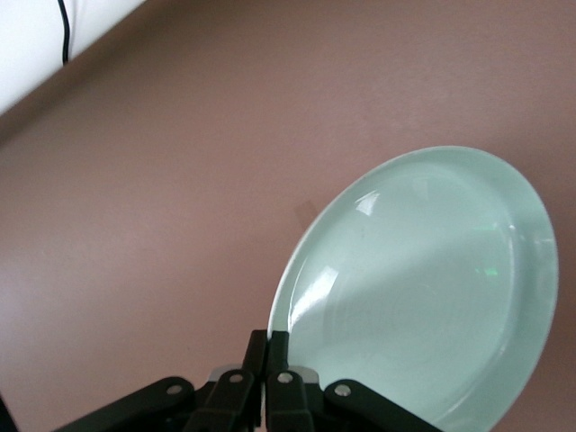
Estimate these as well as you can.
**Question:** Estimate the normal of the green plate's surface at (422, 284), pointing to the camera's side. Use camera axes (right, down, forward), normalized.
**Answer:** (0.22, 0.19, -0.96)

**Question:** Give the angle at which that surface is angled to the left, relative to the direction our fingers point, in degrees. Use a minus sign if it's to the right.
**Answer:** -13

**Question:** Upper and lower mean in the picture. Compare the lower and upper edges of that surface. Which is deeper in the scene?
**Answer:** Lower

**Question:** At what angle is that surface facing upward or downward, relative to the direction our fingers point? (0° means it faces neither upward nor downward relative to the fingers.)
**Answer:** Down by 7°

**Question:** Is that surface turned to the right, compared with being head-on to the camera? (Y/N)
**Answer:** Y

